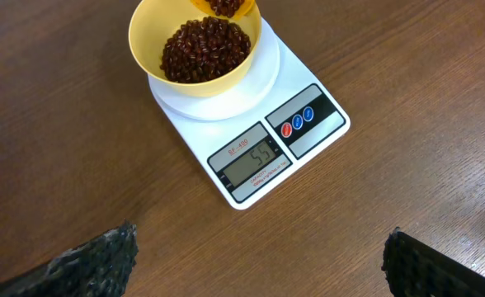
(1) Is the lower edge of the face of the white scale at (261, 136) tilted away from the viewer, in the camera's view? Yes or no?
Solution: no
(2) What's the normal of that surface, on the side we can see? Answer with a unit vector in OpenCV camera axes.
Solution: x=-0.04, y=-0.20, z=-0.98
